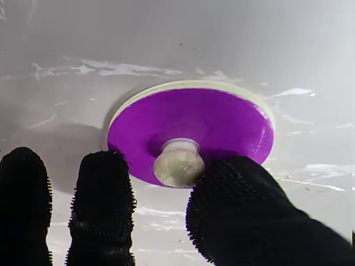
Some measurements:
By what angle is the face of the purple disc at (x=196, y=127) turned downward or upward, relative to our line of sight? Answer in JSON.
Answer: {"direction": "down", "degrees": 41}
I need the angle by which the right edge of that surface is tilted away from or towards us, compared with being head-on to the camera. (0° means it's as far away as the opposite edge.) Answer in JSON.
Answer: {"direction": "towards", "degrees": 2}
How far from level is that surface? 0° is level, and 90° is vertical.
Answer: 3 degrees
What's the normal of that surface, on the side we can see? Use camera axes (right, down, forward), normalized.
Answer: [-0.06, 0.67, -0.74]
